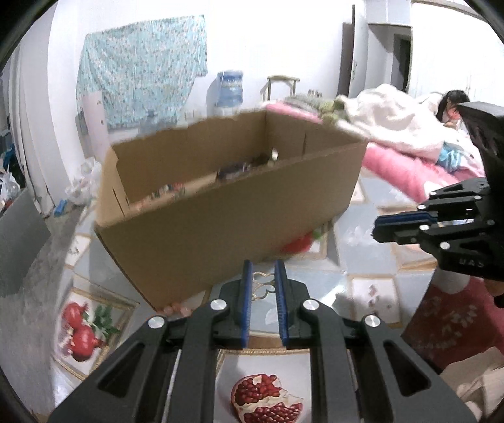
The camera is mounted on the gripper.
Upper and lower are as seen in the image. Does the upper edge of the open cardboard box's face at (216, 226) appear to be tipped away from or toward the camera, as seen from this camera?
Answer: toward
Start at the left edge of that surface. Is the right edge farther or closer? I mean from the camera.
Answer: farther
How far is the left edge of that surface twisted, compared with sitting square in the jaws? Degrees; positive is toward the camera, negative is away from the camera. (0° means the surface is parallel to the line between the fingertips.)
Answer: 35
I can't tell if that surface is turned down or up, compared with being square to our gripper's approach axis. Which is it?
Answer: down
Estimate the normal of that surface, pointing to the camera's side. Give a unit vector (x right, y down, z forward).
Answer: [0.55, 0.55, -0.63]
